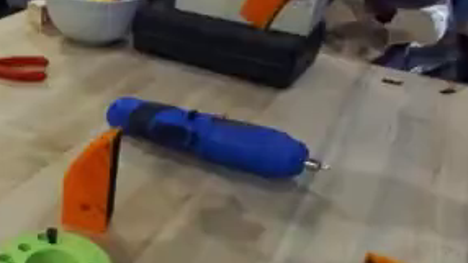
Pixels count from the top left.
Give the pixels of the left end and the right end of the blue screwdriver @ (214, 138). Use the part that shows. (108, 107) and (326, 170)
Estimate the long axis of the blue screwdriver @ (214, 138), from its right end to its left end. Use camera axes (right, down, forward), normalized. [-0.93, -0.28, 0.25]
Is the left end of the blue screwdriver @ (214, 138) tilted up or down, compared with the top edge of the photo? up
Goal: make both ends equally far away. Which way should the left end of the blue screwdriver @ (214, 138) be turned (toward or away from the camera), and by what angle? turn it 16° toward the camera
